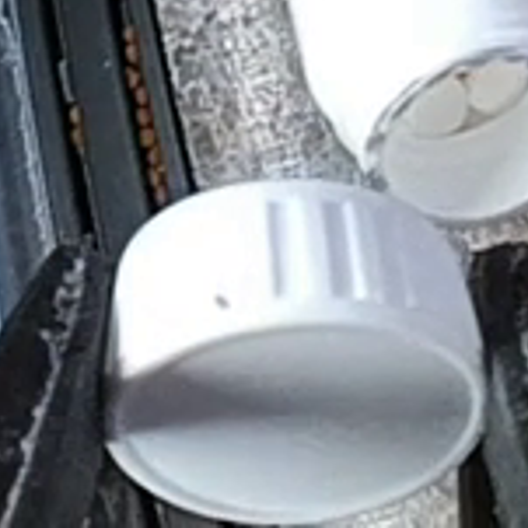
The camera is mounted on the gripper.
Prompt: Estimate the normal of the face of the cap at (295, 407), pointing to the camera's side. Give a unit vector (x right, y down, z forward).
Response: [0.04, 0.76, -0.65]

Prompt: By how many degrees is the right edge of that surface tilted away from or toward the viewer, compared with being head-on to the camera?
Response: 6 degrees away

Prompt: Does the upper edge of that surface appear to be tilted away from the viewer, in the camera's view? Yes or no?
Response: no

